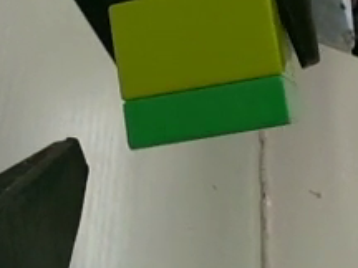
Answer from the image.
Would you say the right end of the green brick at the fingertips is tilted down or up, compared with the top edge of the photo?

Up.

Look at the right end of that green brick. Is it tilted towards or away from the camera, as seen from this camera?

Towards.

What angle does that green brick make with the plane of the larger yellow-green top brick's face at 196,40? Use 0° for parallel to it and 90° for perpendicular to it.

0°.

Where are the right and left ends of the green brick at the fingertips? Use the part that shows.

294,97 and 126,128

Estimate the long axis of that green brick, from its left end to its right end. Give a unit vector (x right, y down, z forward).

[0.96, -0.17, -0.23]

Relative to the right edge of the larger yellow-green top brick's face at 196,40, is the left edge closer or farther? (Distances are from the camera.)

Farther.

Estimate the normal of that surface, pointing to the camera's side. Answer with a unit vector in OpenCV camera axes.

[-0.24, 0.01, -0.97]

